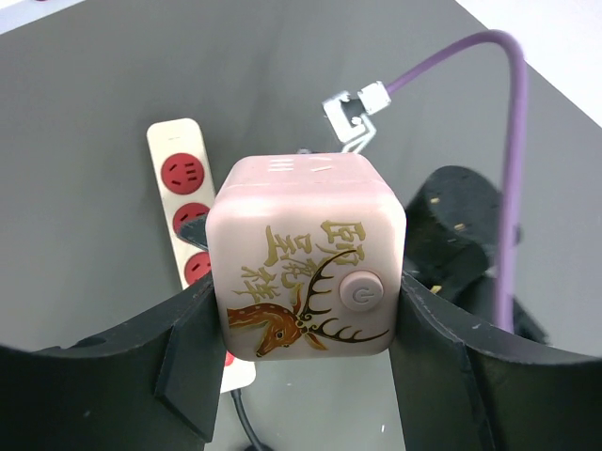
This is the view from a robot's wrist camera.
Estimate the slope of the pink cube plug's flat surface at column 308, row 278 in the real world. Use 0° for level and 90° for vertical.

33°.

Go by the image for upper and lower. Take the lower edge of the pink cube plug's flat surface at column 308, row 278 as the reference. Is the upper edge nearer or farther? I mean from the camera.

Nearer.

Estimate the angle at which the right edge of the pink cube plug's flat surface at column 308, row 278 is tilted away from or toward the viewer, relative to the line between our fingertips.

3° away.

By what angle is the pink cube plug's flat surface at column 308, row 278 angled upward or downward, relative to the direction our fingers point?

29° up.

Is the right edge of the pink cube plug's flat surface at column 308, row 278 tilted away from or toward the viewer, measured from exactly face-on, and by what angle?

2° away.

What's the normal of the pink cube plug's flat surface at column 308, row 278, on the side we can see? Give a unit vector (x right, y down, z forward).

x=0.02, y=0.35, z=-0.94

